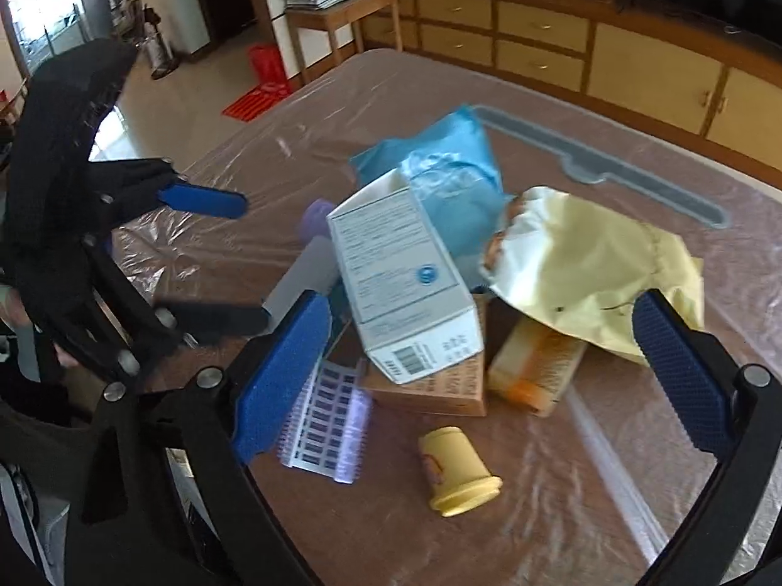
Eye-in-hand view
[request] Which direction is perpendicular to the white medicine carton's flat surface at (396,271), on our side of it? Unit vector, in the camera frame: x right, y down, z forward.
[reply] [-0.28, -0.46, -0.84]
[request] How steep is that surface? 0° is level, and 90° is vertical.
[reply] 5 degrees.
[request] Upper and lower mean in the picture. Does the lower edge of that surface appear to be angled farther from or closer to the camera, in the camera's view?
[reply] Closer.
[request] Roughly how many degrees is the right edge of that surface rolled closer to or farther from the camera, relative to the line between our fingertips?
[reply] Closer by 5 degrees.
